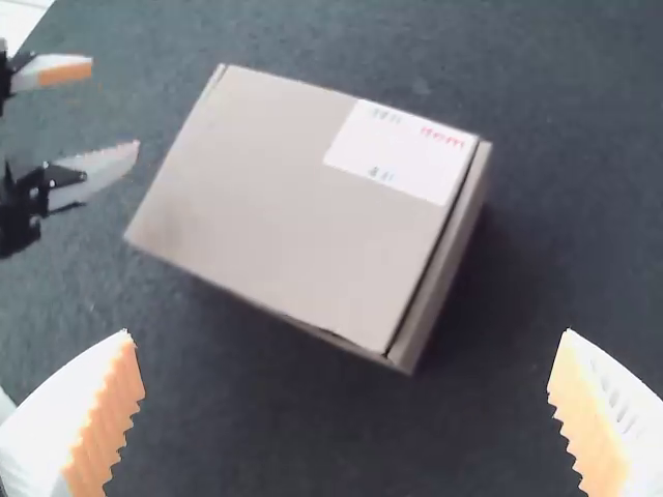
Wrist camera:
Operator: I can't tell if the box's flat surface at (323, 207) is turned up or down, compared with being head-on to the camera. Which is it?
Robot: Up
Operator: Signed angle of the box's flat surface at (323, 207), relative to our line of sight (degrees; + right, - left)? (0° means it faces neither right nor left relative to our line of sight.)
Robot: -17
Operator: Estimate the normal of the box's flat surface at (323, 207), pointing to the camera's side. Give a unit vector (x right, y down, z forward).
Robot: (-0.26, -0.30, -0.92)
